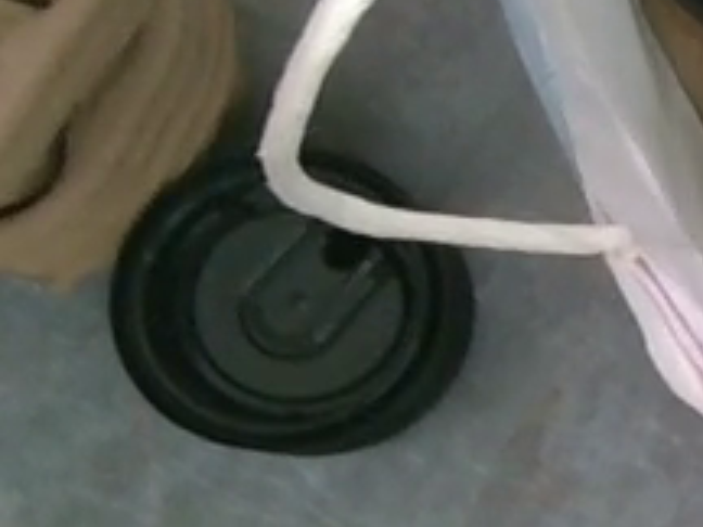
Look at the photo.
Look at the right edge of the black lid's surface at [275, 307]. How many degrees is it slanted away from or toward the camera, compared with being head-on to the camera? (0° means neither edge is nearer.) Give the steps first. Normal (right, down, forward): (-0.23, -0.01, -0.97)
Result: toward by 16°
